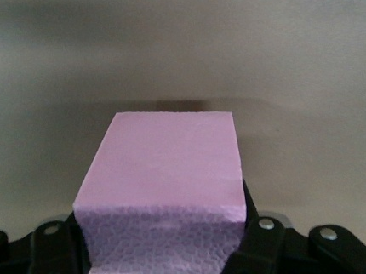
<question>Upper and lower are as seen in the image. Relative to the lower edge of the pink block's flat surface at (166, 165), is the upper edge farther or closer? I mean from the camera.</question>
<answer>farther</answer>
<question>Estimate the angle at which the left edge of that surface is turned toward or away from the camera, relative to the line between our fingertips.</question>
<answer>0°</answer>
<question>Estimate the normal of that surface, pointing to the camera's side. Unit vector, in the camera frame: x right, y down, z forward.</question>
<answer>x=-0.02, y=-0.84, z=-0.54</answer>
